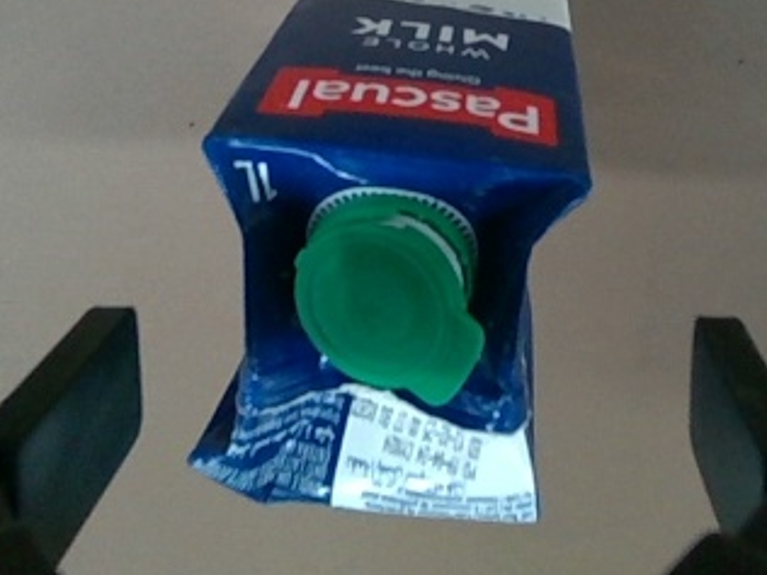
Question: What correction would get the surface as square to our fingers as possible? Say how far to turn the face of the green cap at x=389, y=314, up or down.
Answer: turn it 6 degrees up

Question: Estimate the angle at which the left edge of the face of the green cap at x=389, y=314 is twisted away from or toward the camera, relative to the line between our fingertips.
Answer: 8 degrees away

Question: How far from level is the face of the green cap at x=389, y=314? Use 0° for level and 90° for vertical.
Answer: 9 degrees

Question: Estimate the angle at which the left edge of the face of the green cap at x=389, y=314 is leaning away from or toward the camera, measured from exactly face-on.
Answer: 14 degrees away

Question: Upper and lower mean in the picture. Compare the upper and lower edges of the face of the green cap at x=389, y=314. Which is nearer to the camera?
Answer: upper

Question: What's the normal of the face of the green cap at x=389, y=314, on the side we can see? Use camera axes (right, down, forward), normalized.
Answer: (-0.22, 0.45, -0.87)

